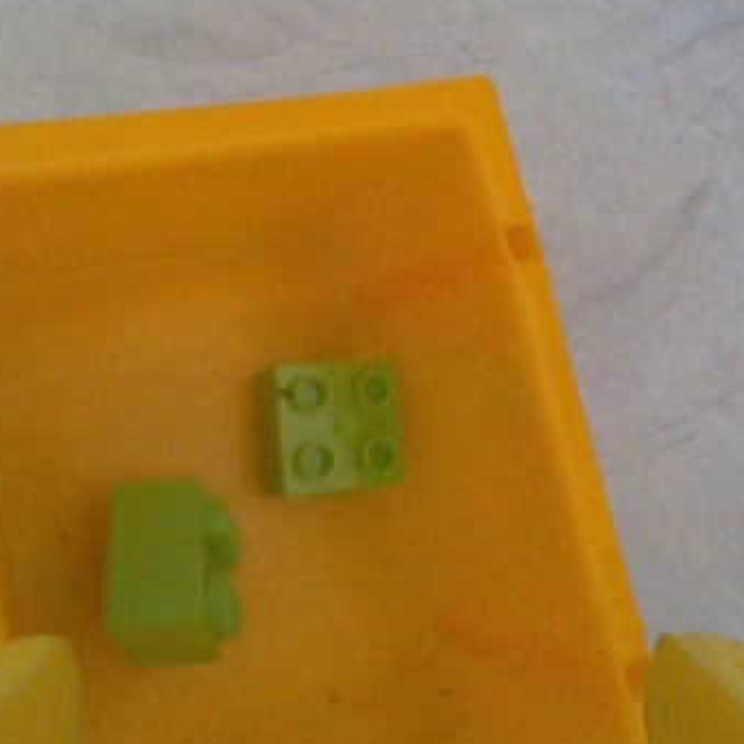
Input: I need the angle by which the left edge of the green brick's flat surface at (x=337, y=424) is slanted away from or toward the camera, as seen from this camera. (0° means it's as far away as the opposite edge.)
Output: Toward by 19 deg.
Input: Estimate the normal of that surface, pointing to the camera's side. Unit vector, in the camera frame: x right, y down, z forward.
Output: [0.36, -0.07, -0.93]
